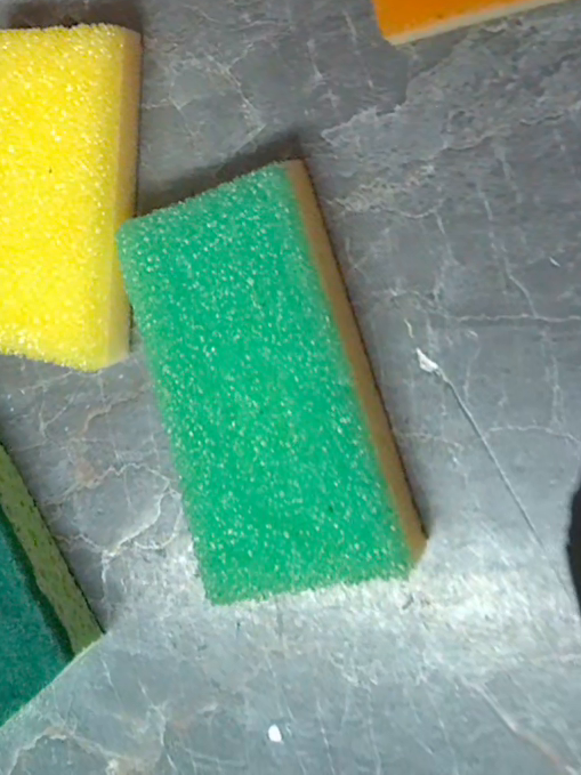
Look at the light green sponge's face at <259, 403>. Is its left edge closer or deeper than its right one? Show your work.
Normal (right, down, forward): [-0.35, 0.24, -0.91]
Result: deeper
